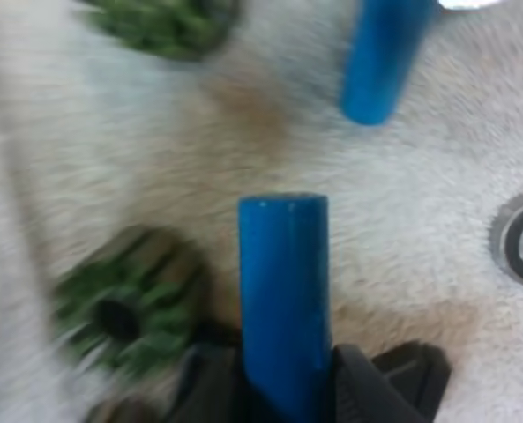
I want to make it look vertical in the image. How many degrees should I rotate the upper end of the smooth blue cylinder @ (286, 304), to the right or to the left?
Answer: Turn it to the right by 3°.
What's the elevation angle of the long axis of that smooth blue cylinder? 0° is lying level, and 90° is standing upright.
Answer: 10°.
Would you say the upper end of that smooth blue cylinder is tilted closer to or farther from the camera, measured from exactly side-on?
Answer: Closer to the camera.
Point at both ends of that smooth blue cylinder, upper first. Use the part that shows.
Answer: (281, 194) and (292, 422)
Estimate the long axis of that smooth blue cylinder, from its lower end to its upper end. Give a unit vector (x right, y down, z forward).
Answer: (-0.05, -0.99, -0.11)
